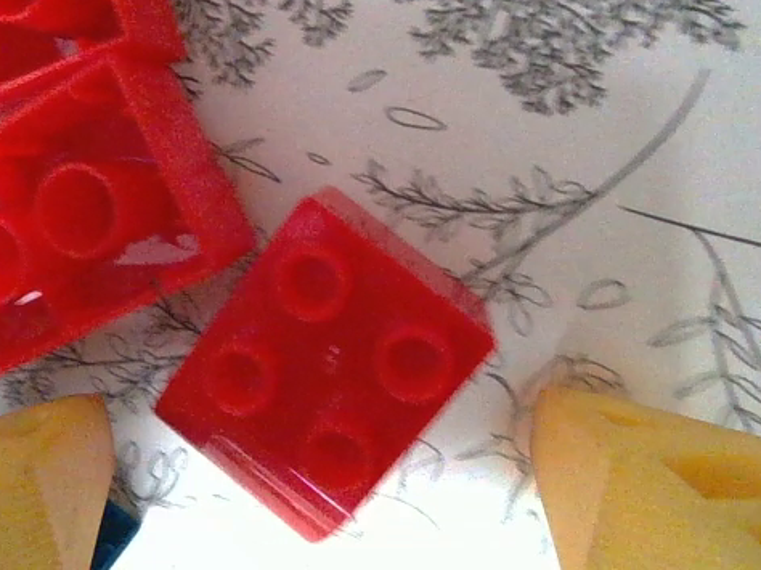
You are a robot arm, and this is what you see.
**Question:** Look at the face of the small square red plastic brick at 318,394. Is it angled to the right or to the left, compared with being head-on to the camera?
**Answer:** Left

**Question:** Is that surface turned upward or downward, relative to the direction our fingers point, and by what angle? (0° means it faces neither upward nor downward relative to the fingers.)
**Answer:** Up by 19 degrees

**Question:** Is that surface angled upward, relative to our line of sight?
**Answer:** No

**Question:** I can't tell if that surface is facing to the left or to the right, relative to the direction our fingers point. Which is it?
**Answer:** Left

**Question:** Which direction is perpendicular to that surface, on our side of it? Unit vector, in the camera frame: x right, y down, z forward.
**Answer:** (-0.11, 0.26, -0.96)

